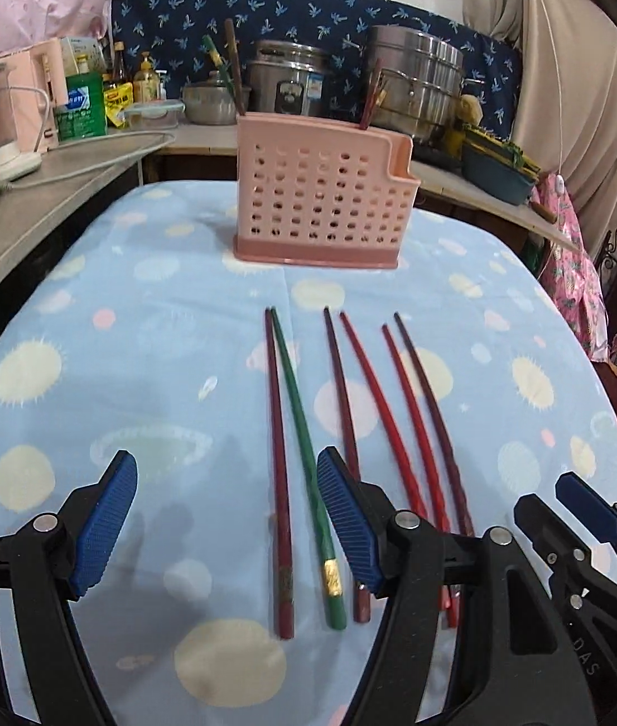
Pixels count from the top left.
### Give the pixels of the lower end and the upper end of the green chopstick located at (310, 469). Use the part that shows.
(338, 630) and (272, 307)

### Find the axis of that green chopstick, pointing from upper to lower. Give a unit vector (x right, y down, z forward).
[0.23, 0.75, -0.62]

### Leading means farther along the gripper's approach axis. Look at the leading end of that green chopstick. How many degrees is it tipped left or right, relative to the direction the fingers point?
Left by 5°

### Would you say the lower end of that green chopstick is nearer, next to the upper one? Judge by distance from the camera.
Yes

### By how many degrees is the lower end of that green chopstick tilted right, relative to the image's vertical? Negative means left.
12

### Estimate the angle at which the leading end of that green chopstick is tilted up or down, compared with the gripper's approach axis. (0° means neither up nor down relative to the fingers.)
Up by 33°

